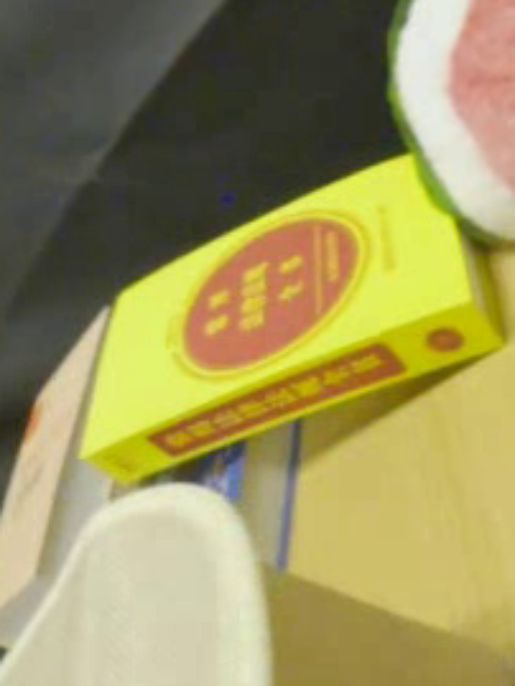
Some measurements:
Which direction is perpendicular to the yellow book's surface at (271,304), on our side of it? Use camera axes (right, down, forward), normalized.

(-0.61, -0.53, -0.58)

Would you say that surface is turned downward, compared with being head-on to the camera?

Nope.

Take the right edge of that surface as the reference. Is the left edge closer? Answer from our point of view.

Nope.

